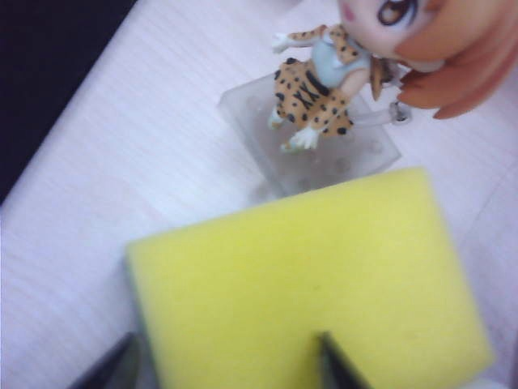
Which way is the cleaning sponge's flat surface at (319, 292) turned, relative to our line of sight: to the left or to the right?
right

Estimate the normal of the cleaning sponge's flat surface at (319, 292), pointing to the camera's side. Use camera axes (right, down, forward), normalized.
x=0.26, y=-0.28, z=-0.92

